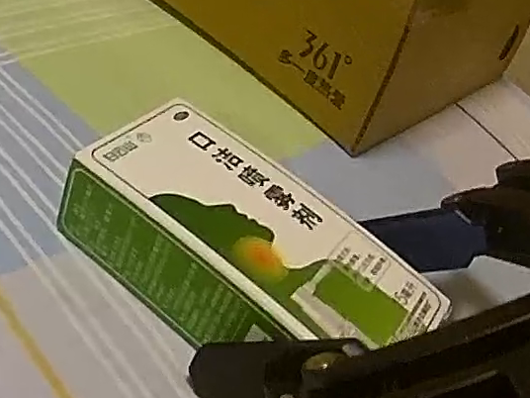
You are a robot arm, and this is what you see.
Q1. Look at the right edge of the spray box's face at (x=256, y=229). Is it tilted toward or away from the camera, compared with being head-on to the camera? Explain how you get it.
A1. Normal (right, down, forward): [0.33, -0.71, -0.62]
Result: Away

